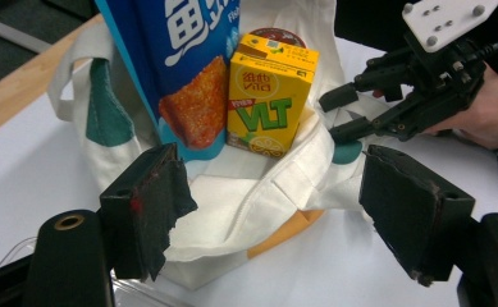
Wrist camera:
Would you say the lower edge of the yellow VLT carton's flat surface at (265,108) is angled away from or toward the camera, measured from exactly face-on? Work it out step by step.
Normal (right, down, forward): (-0.27, 0.76, -0.60)
Result: away
